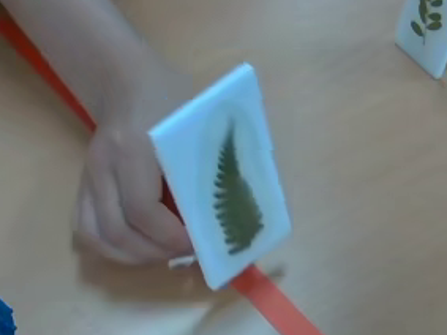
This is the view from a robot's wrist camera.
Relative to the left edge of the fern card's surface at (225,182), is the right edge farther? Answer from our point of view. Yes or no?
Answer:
yes
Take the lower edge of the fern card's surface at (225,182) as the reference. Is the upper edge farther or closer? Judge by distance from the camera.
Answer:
closer
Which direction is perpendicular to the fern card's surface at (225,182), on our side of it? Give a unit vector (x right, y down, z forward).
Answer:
x=0.64, y=0.30, z=-0.71
